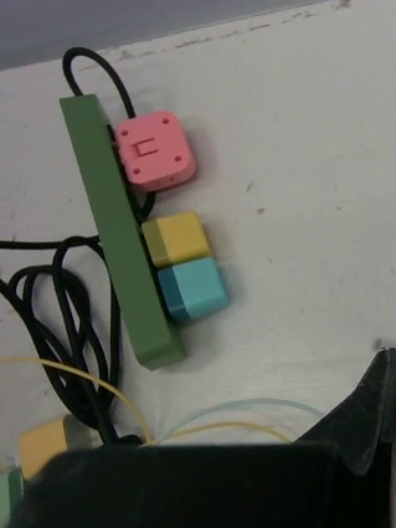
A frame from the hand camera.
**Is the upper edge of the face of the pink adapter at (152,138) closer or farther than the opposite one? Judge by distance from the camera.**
farther

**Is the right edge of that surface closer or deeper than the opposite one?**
closer

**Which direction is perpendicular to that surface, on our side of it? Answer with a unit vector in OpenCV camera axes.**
(-0.30, -0.33, -0.90)

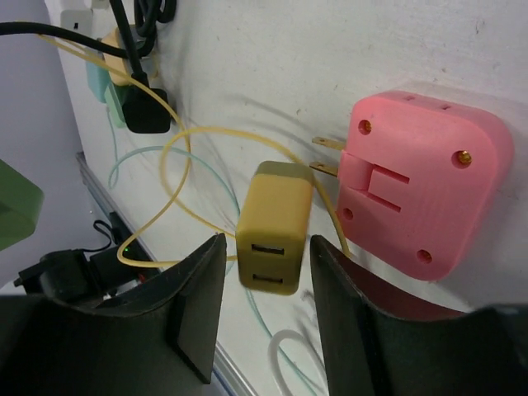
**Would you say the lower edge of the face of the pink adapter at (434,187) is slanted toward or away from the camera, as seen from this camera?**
away

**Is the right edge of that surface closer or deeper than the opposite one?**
closer

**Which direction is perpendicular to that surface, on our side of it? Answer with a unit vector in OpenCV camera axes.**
(-0.75, 0.31, -0.58)

